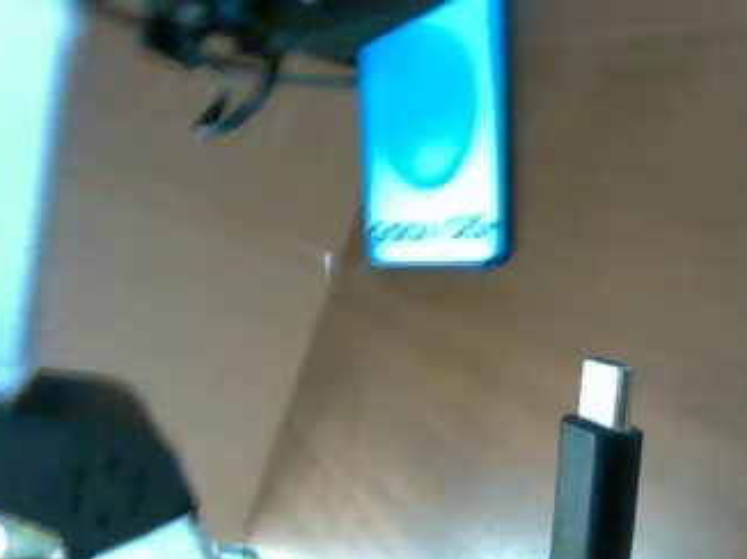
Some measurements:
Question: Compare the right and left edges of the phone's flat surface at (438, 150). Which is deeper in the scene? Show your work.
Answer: Normal (right, down, forward): x=-0.79, y=0.02, z=-0.61
Result: the left edge

